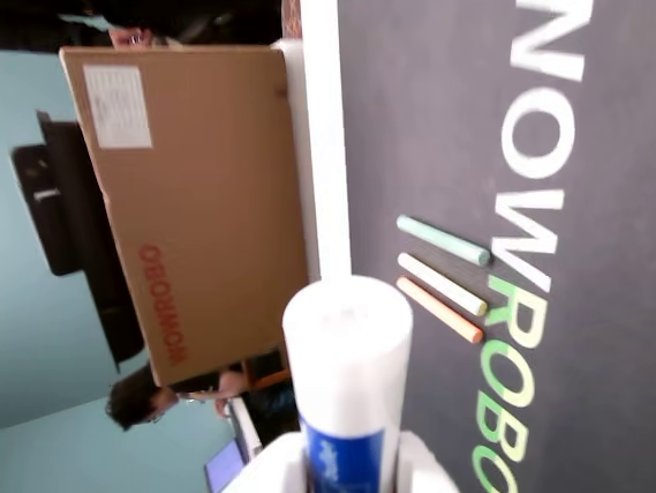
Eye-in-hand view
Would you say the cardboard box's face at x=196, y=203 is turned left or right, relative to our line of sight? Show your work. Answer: Normal (right, down, forward): x=0.42, y=0.30, z=-0.86
Result: Right.
